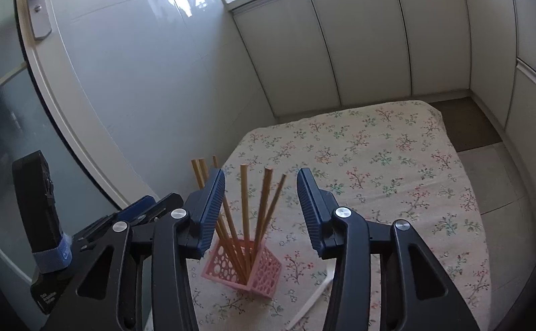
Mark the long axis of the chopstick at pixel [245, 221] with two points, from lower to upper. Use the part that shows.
[248, 277] and [243, 164]

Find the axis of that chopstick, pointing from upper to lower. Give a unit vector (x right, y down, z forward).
[0.02, 0.99, 0.17]

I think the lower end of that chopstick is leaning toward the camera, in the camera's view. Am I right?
no

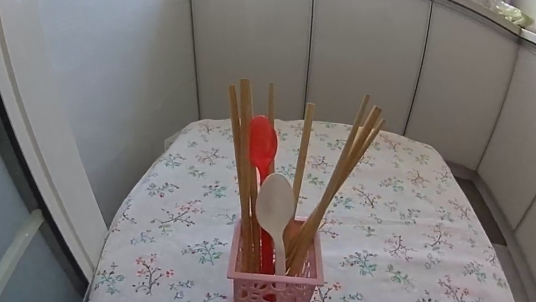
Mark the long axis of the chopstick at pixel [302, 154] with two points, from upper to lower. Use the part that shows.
[311, 103] and [293, 205]

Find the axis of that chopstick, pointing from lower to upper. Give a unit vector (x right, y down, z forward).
[0.17, -0.98, 0.08]

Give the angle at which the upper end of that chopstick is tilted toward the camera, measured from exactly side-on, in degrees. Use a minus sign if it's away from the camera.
-5

